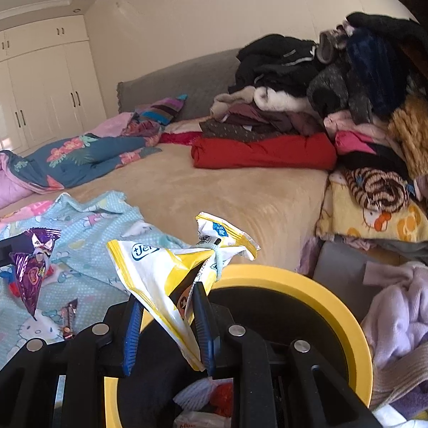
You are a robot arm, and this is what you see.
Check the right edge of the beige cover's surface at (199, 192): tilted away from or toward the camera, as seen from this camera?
Toward the camera.
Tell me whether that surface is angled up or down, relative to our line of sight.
Up.
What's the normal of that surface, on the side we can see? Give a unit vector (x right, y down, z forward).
x=-0.10, y=-0.87, z=-0.48
